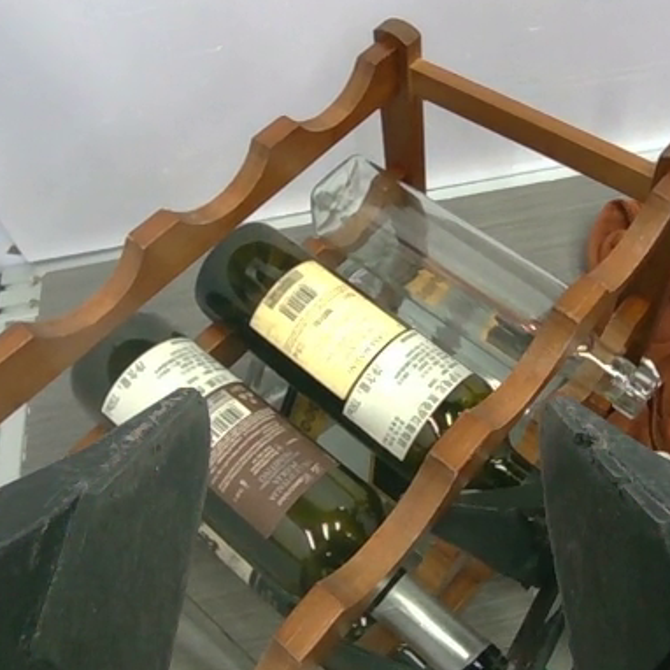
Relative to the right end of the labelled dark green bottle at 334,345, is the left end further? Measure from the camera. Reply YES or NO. YES
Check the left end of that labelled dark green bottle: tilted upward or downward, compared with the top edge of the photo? up
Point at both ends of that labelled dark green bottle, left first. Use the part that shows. 214,247 and 453,442
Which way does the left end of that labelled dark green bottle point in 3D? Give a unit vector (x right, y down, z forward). (-0.72, -0.58, 0.39)
